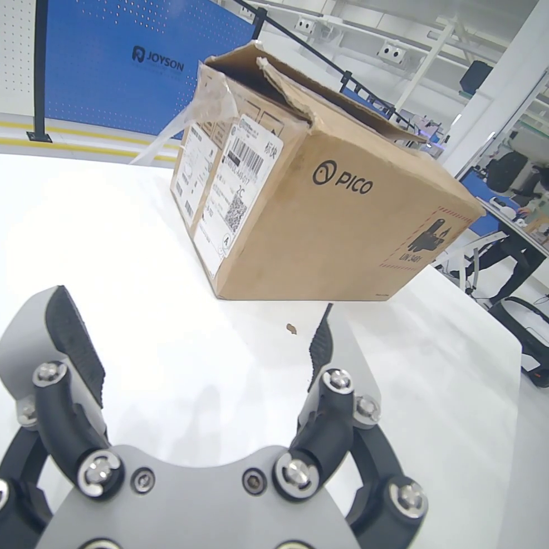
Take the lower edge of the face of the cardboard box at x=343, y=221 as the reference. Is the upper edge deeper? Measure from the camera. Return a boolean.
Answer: False
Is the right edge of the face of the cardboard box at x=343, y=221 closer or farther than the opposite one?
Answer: Farther.
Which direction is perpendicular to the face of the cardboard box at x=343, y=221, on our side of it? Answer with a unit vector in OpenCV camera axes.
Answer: x=0.43, y=0.67, z=-0.60
